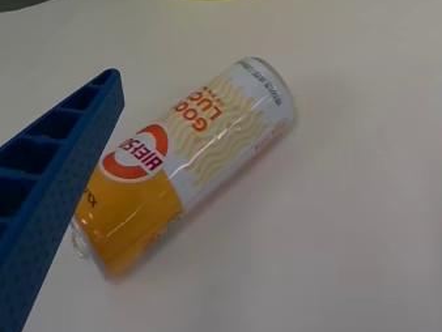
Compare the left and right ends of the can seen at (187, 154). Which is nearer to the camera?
the left end

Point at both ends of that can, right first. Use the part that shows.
(279, 75) and (77, 249)

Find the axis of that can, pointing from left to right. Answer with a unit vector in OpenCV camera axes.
(0.73, -0.62, 0.27)

